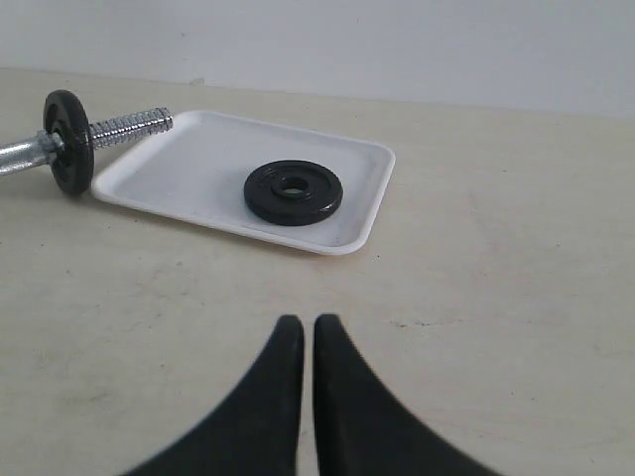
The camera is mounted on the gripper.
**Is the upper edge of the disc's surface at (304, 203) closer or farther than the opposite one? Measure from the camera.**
farther

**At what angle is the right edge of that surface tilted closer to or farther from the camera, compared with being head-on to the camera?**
farther from the camera by 2 degrees

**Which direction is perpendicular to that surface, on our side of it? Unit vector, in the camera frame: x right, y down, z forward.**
[0.04, -0.76, -0.65]

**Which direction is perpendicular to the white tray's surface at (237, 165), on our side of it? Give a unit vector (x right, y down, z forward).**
[0.04, -0.78, -0.63]

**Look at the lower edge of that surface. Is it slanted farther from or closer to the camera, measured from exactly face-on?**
closer to the camera

